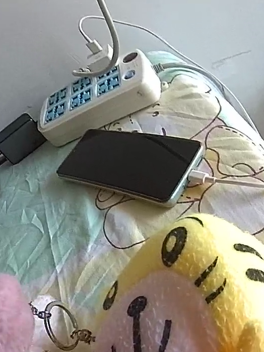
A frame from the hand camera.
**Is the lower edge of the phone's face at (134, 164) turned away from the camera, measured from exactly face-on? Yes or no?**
no

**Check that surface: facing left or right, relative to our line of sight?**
left

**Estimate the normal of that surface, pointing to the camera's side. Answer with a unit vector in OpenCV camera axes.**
(-0.46, -0.65, -0.60)

